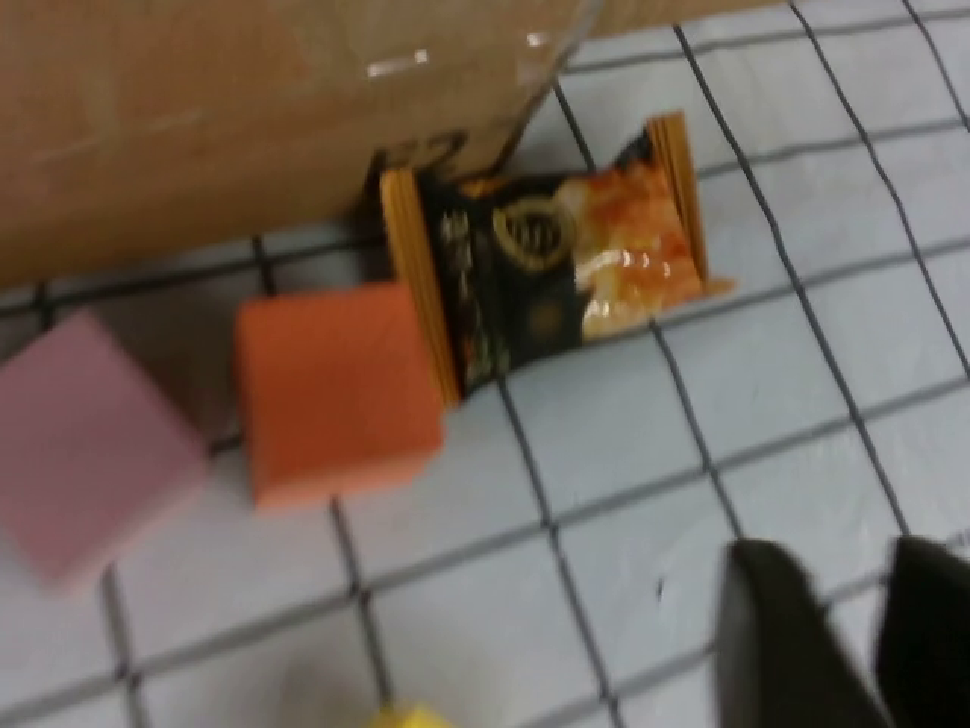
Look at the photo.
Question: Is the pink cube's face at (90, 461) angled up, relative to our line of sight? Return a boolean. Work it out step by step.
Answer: Normal (right, down, forward): x=0.45, y=0.25, z=-0.86
Result: false

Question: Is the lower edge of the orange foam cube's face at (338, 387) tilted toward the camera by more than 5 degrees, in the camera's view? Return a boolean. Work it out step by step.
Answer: Normal (right, down, forward): x=0.27, y=-0.29, z=-0.92
Result: true

